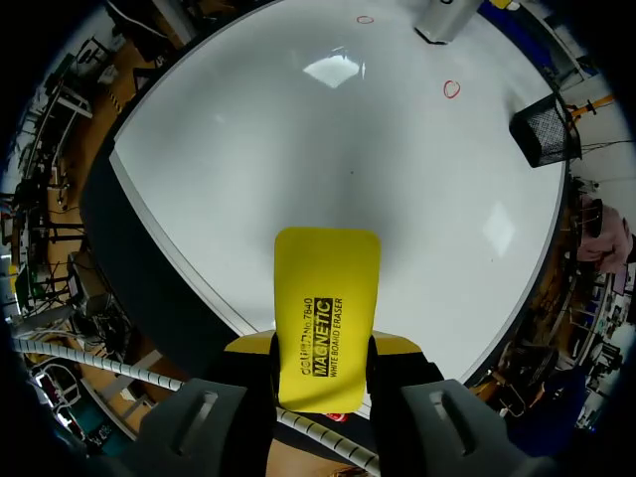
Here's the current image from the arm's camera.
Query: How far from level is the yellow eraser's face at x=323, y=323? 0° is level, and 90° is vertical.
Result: 3°
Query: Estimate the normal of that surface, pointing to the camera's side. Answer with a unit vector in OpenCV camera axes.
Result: (-0.01, -0.04, -1.00)
